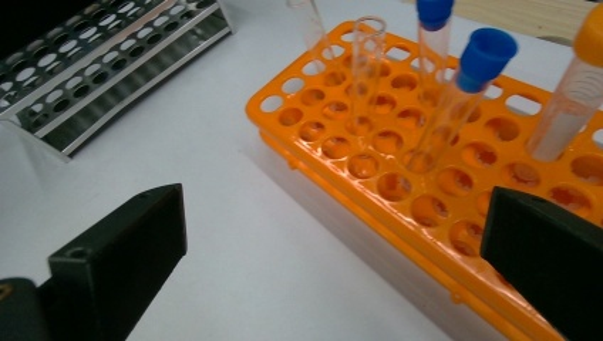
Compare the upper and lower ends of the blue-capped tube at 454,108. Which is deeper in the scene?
lower
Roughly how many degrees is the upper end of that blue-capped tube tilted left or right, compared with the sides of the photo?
right by 31 degrees
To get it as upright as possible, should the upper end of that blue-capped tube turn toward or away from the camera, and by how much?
turn it away from the camera by 2 degrees
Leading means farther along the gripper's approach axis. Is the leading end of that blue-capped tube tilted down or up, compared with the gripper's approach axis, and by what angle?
down by 43 degrees
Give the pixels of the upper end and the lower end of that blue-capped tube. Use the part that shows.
501,31 and 415,173
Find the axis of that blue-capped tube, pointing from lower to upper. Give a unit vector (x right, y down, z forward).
x=-0.07, y=-0.44, z=-0.90
